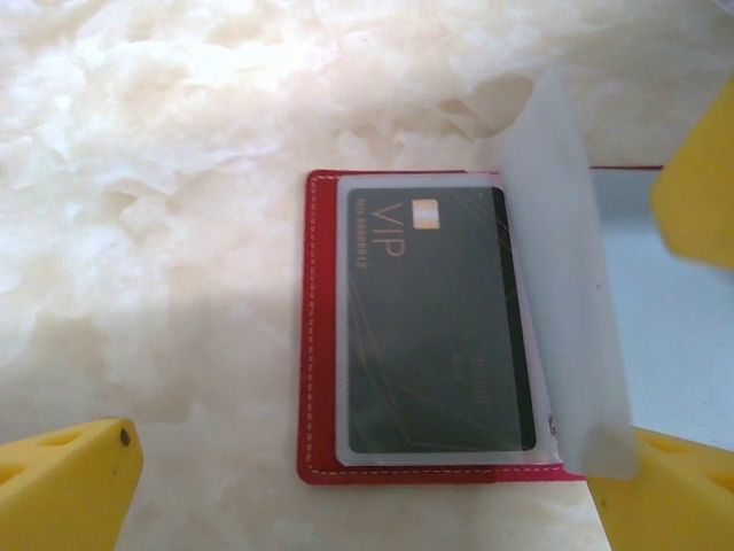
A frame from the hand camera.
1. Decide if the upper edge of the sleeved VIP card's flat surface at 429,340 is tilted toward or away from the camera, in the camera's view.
away from the camera
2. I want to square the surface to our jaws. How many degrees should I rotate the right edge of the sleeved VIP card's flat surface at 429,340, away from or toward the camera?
turn it away from the camera by 2 degrees
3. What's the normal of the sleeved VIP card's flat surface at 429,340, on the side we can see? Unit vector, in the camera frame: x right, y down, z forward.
(-0.02, -0.35, -0.94)
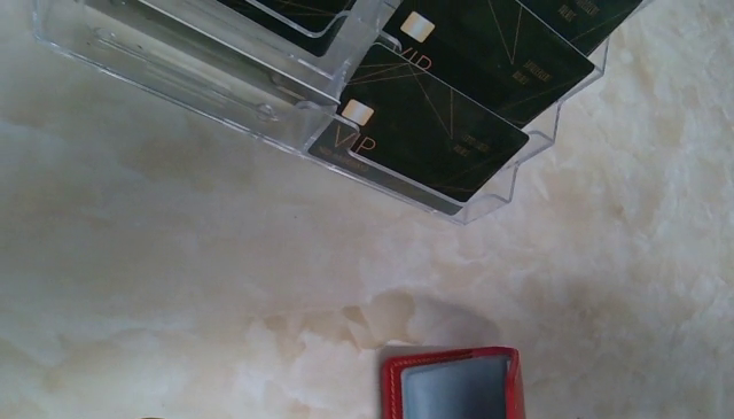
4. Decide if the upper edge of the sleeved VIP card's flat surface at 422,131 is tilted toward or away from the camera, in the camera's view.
toward the camera
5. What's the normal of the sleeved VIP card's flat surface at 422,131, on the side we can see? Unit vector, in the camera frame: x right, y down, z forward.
(0.12, 0.67, -0.73)
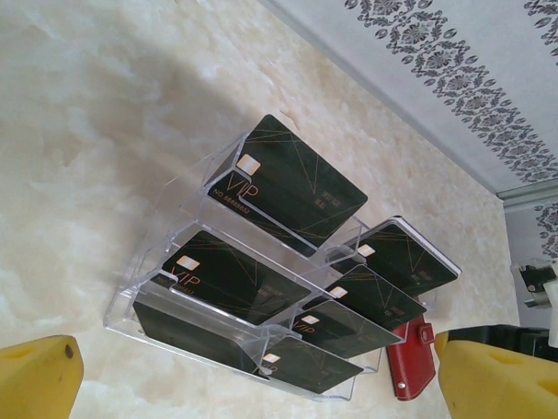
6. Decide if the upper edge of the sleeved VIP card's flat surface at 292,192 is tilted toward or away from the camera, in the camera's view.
toward the camera
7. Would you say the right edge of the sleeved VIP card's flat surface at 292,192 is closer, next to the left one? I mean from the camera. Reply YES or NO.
NO
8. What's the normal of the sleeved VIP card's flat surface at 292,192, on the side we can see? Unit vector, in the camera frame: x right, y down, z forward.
(0.25, 0.50, -0.83)
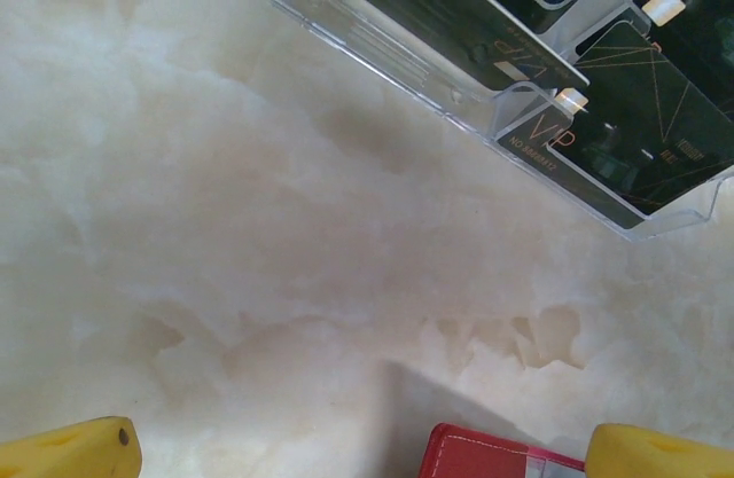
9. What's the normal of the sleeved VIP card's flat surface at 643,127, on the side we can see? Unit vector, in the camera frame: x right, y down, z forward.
(-0.03, 0.72, -0.69)
